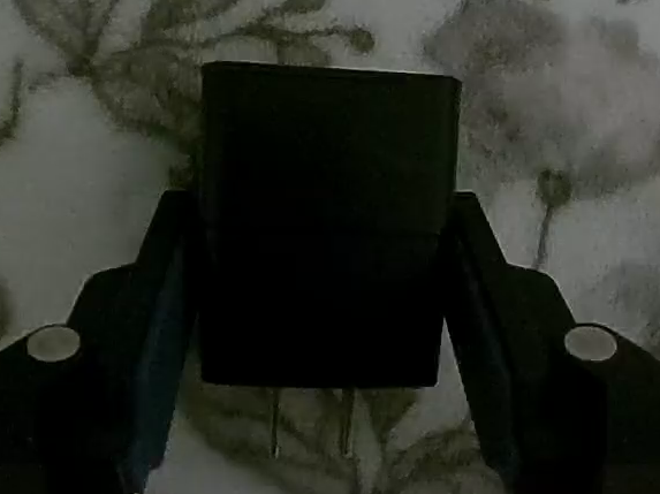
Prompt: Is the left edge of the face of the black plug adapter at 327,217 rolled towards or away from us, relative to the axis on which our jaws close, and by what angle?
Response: 2° towards

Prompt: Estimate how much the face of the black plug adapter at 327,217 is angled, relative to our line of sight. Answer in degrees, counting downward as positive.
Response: 12

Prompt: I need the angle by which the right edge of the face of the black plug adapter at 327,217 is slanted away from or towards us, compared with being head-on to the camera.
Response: 4° away

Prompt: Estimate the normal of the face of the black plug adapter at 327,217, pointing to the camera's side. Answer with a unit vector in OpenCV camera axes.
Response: (0.08, 0.26, -0.96)

